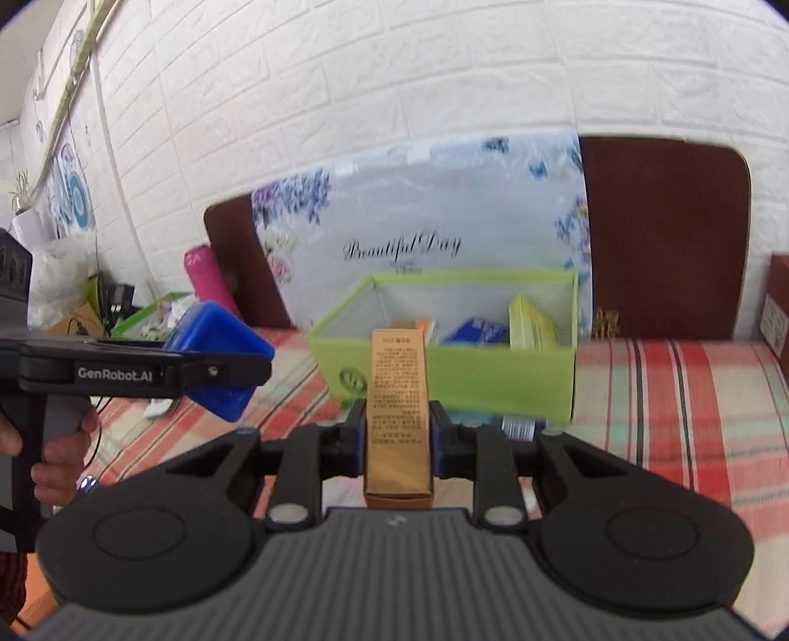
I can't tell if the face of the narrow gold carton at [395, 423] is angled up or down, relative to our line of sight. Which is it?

Up

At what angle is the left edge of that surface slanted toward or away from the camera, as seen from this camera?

6° away from the camera

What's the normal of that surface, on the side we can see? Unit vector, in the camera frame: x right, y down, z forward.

[-0.09, -0.71, -0.70]

